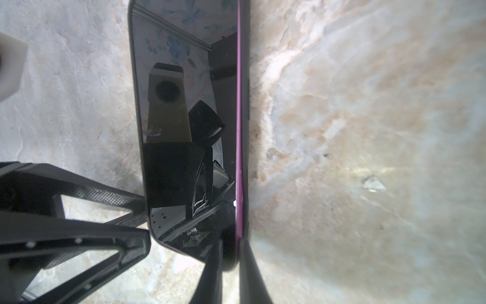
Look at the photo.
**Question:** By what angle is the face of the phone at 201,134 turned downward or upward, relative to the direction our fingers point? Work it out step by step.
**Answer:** Normal (right, down, forward): (-0.20, 0.15, -0.97)
Fingers: (-0.08, -0.45, 0.89)
Result: 17° up

